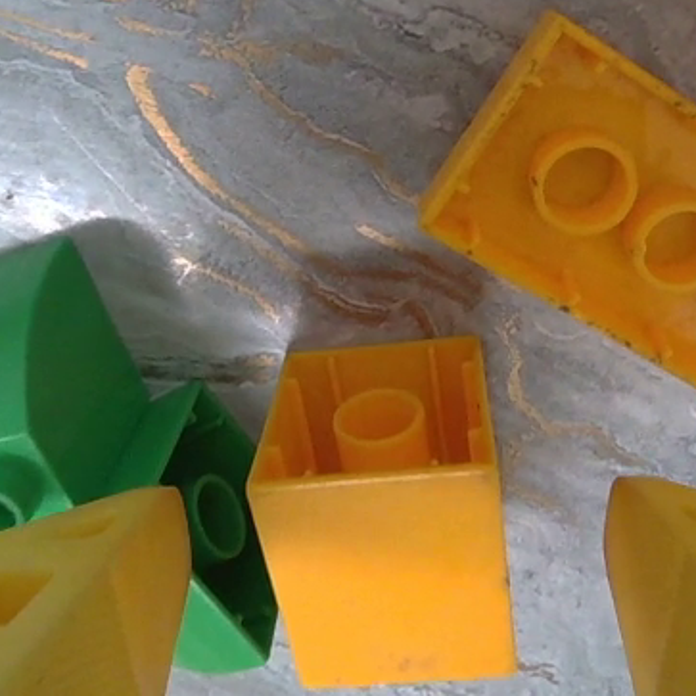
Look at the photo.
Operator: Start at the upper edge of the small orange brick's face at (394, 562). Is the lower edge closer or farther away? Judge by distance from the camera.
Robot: farther away
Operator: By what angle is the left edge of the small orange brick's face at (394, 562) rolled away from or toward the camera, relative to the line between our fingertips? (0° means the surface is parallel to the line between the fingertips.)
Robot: away from the camera by 2 degrees
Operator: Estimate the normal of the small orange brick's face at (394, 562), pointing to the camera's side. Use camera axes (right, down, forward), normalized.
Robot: (-0.09, 0.51, -0.85)
